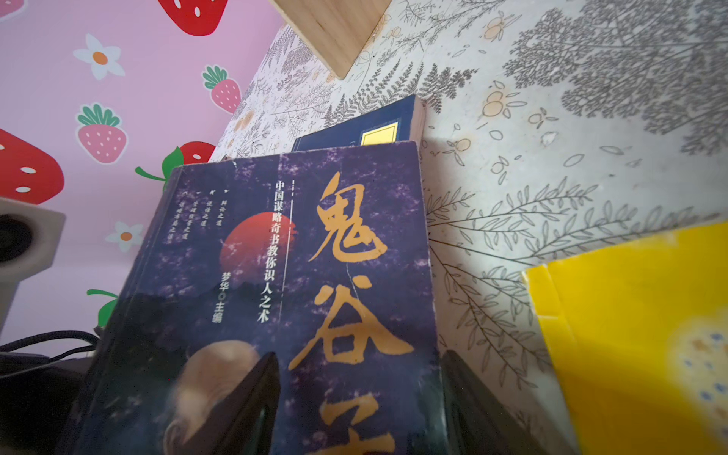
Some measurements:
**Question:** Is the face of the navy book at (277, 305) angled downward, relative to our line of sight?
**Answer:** no

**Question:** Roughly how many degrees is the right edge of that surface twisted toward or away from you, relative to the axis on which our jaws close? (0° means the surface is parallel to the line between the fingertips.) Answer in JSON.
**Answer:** {"direction": "toward", "degrees": 9}

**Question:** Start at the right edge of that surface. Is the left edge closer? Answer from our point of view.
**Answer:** no

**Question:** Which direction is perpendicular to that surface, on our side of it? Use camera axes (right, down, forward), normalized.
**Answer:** x=-0.13, y=-0.42, z=-0.90

